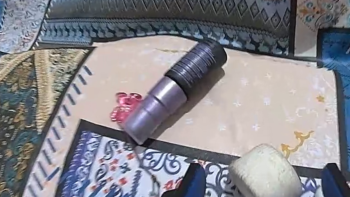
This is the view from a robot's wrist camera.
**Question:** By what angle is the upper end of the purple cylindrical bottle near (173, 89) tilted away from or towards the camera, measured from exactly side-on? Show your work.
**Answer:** Ends: upper (218, 43); lower (131, 137)
Axis, lower to upper (right, down, forward): x=0.67, y=-0.72, z=0.16
Result: 11° away from the camera

